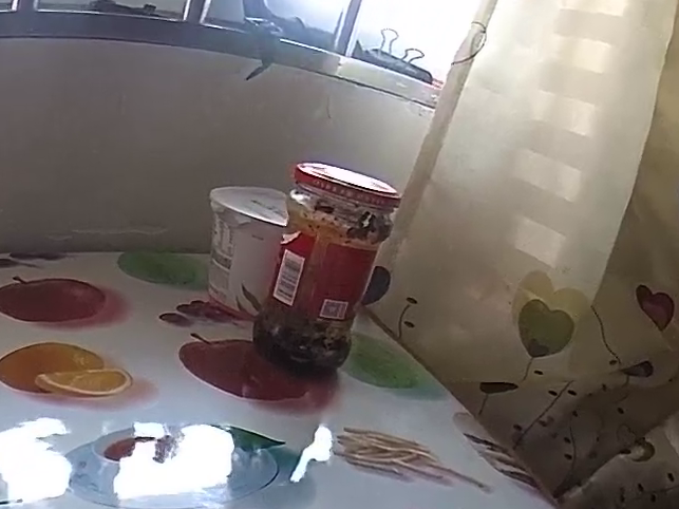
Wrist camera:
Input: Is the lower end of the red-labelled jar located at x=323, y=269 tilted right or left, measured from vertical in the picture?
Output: left
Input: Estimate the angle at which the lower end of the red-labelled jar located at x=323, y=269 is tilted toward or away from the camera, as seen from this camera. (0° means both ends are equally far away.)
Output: away from the camera by 17 deg
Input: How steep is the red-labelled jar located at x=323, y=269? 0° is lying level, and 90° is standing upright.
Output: 87 deg
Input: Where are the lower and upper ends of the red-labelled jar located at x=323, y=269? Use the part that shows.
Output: x=297, y=369 and x=349, y=170
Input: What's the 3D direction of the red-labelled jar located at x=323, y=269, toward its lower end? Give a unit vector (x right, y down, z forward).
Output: x=-0.26, y=0.93, z=0.25
